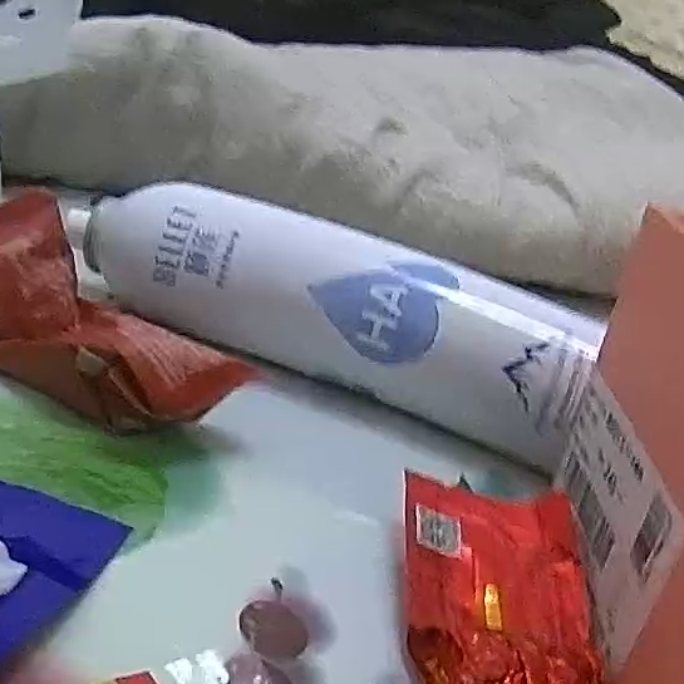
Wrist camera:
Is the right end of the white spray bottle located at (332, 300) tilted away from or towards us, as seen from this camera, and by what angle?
Towards by 12°.
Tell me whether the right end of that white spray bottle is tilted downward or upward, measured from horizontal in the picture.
Down.
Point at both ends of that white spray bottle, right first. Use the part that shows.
(580, 408) and (72, 220)
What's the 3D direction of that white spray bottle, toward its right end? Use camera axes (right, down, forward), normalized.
[0.93, 0.34, -0.17]
